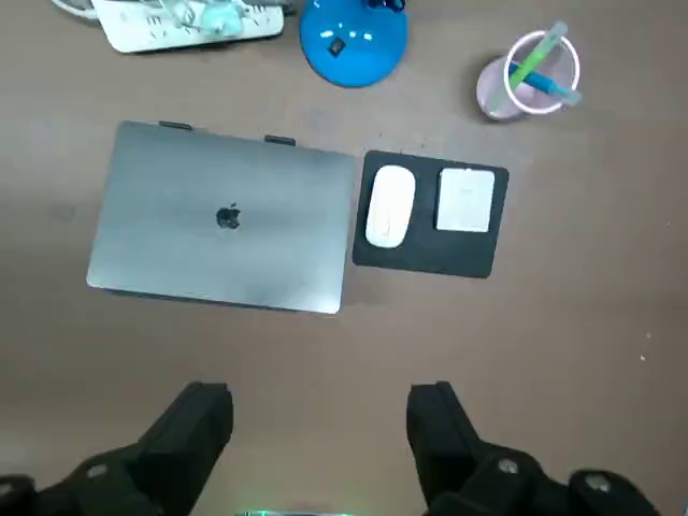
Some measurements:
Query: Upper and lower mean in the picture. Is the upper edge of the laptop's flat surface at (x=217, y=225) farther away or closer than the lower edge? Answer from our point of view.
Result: Farther away
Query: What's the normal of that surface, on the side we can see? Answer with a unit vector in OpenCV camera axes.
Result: [0.11, -0.12, -0.99]
